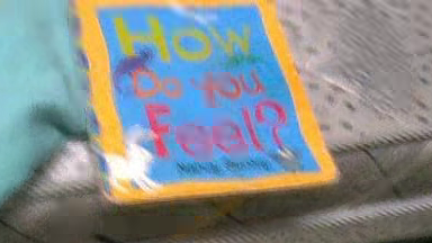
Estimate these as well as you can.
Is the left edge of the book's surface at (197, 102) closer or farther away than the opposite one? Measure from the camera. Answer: Closer.
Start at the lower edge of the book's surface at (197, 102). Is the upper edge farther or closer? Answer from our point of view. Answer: Farther.
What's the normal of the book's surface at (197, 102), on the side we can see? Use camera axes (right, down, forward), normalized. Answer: (0.29, -0.58, -0.76)
